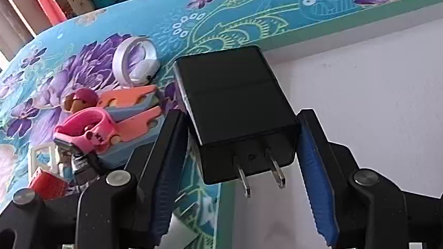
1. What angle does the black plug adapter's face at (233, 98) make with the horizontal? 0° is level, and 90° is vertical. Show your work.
Normal (right, down, forward): x=-0.06, y=-0.63, z=-0.78
Up: x=-0.37, y=-0.56, z=-0.74
Result: 18°.
